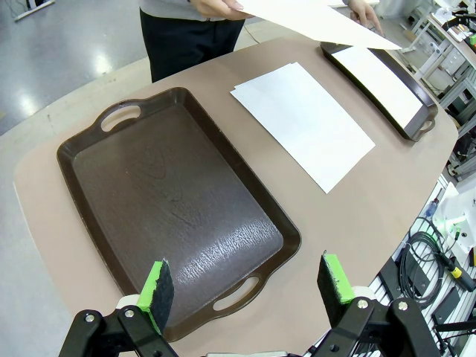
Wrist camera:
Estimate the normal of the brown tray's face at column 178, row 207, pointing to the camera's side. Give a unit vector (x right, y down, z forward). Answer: x=0.19, y=-0.40, z=-0.90
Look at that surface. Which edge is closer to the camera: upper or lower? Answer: lower
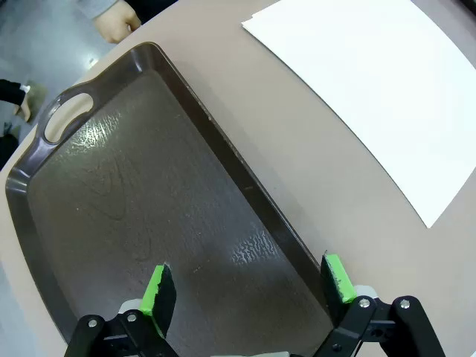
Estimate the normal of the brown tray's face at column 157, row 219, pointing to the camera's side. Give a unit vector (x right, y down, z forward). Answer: x=-0.15, y=-0.15, z=-0.98
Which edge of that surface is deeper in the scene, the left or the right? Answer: left
